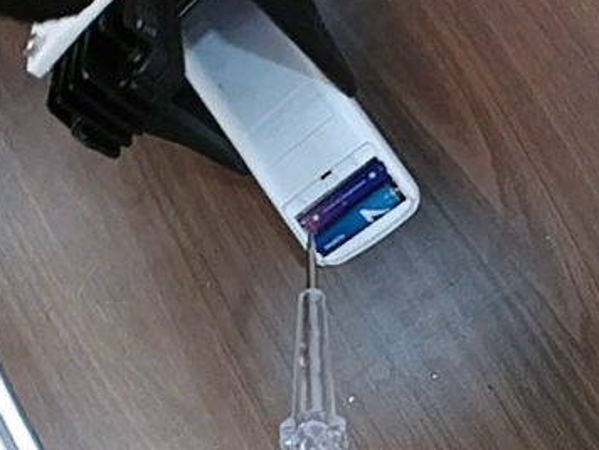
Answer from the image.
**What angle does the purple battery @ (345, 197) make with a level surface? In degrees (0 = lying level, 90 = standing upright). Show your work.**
Ends: right (384, 165); left (305, 228)
Axis, left to right (right, down, forward): x=0.73, y=-0.59, z=-0.35
Up: x=0.01, y=-0.17, z=-0.99
Result: 27 degrees

